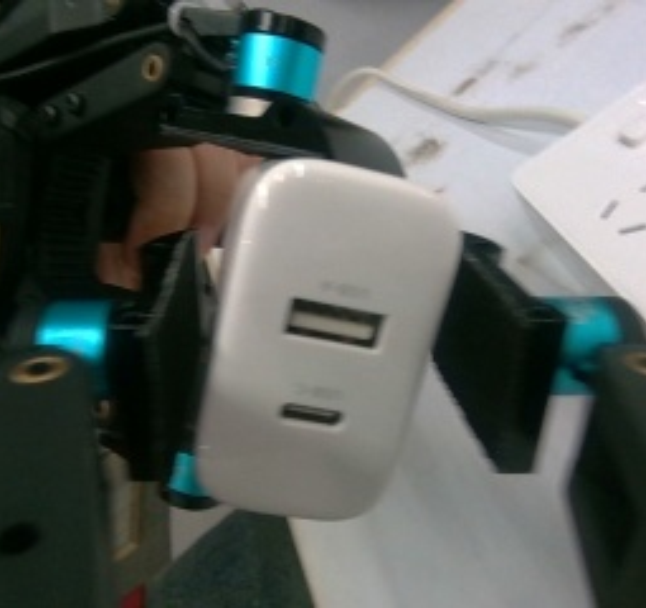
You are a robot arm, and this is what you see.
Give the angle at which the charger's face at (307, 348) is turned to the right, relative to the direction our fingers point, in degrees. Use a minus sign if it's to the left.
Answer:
1
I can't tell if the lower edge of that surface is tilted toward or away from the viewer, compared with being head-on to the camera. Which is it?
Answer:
away from the viewer
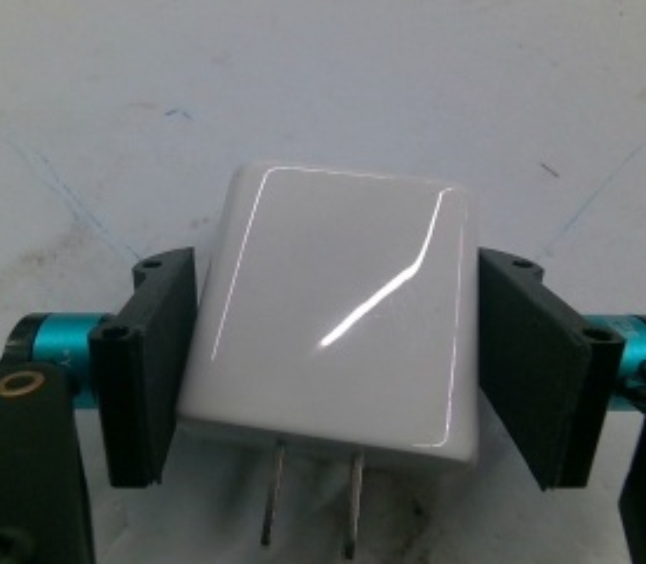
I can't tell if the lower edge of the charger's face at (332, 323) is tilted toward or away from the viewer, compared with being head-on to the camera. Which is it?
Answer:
toward the viewer
